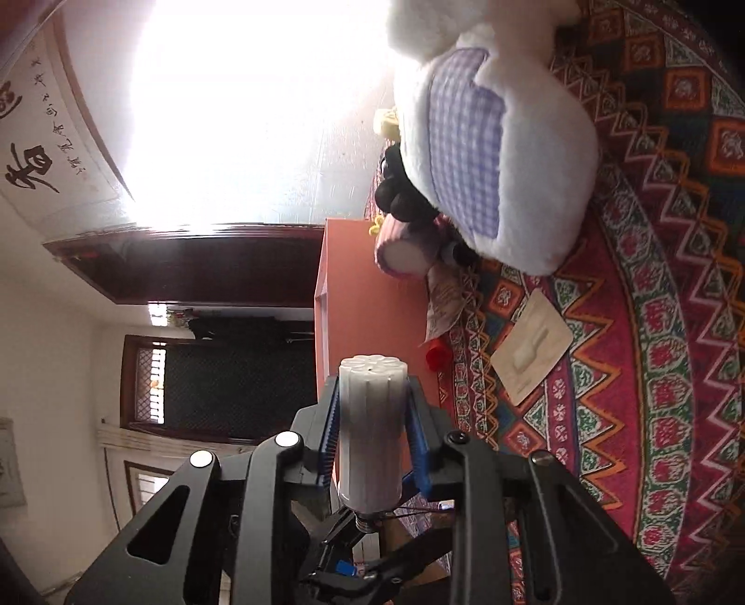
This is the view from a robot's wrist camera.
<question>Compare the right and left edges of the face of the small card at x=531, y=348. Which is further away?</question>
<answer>left</answer>
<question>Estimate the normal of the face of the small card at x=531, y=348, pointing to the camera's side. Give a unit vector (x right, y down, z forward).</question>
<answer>[-0.97, -0.02, -0.26]</answer>
